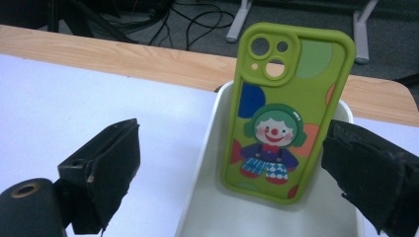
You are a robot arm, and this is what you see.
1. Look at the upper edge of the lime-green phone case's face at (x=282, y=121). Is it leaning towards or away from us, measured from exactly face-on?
towards
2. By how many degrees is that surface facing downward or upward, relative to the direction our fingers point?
down by 7 deg
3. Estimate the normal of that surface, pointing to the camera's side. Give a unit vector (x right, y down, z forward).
[-0.25, 0.42, -0.88]
